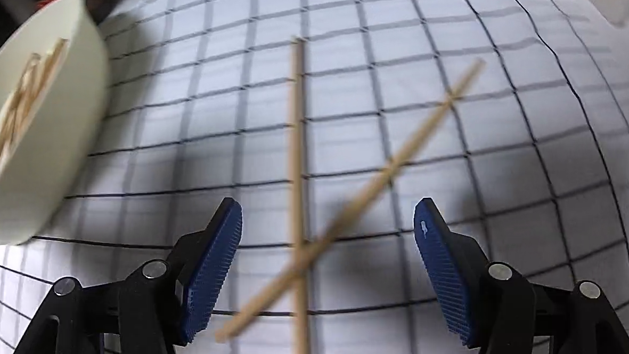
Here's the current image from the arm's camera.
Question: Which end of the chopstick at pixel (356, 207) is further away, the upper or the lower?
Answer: upper

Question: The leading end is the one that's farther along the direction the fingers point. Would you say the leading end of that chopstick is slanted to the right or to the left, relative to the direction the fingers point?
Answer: right

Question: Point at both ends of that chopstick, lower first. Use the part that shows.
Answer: (217, 341) and (482, 60)

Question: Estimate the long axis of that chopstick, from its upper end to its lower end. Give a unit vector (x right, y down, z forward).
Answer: (-0.70, 0.70, -0.15)

